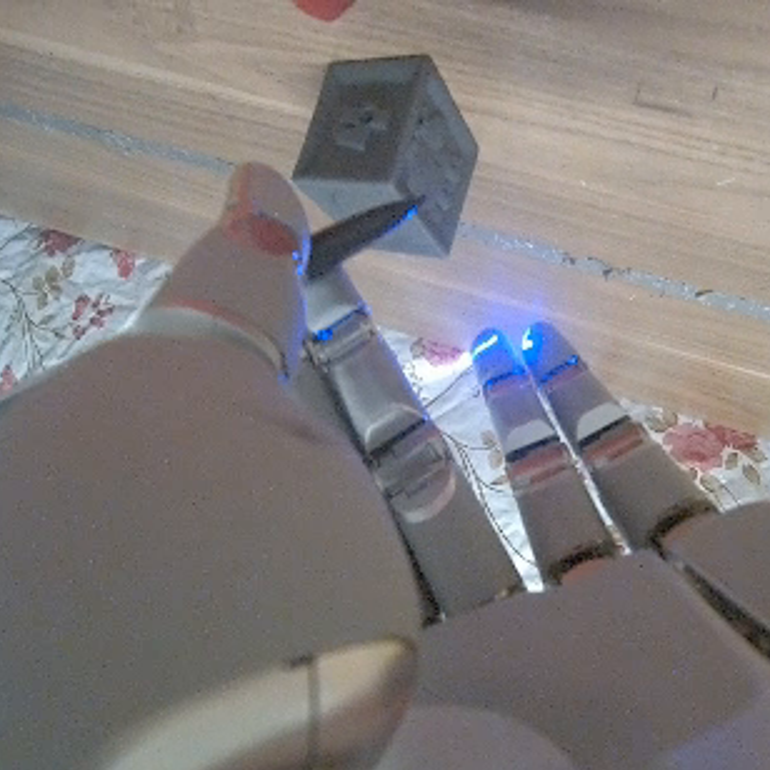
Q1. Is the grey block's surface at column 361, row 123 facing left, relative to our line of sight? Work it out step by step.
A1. Normal (right, down, forward): x=-0.52, y=-0.29, z=-0.81
Result: Yes

